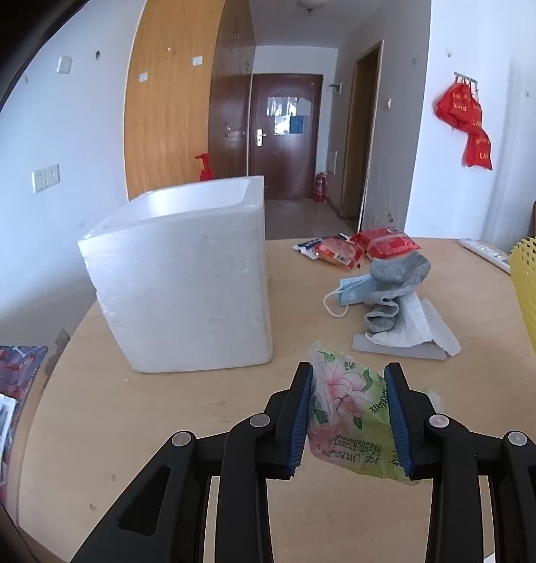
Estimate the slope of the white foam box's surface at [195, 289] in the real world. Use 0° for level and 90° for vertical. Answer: 89 degrees
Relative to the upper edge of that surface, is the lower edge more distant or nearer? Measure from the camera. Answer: more distant
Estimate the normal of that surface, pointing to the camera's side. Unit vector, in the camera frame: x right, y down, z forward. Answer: x=0.04, y=0.51, z=-0.86
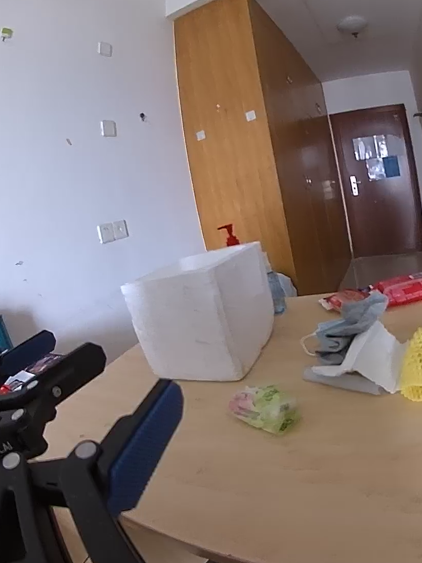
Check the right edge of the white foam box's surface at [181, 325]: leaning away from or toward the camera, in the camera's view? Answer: toward
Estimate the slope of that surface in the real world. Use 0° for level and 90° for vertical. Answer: 90 degrees
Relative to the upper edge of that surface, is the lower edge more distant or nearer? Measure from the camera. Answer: more distant
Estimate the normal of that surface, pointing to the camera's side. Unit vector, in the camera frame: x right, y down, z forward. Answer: x=-0.48, y=0.31, z=-0.82
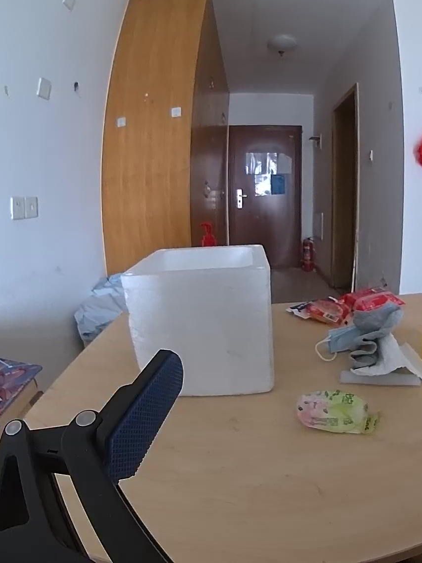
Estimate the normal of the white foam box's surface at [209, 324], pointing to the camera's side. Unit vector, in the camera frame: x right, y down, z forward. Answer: x=-0.10, y=0.26, z=-0.96
